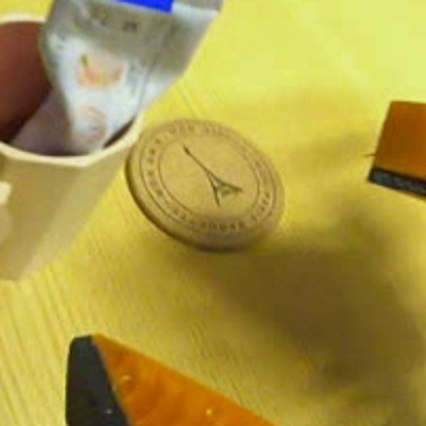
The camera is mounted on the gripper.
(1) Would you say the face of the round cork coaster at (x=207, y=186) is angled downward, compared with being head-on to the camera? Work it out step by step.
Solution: Normal (right, down, forward): (0.44, -0.48, -0.76)
Result: no
